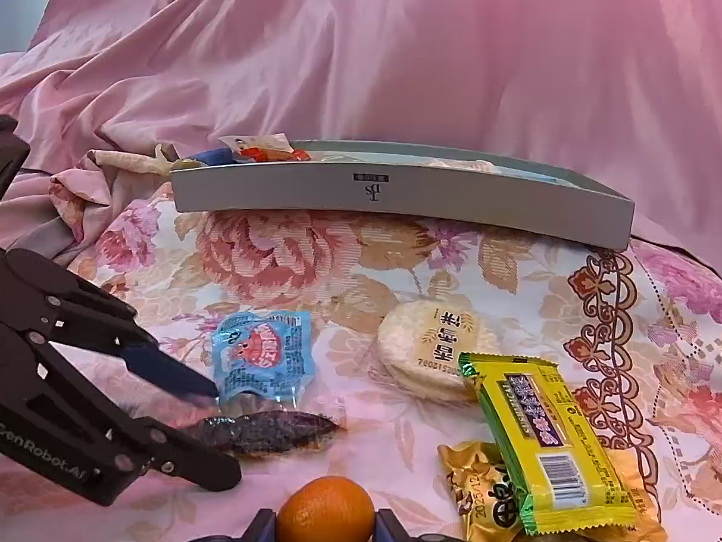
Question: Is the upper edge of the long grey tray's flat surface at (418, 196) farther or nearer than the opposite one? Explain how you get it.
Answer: Normal (right, down, forward): x=-0.24, y=0.36, z=-0.90
Result: nearer

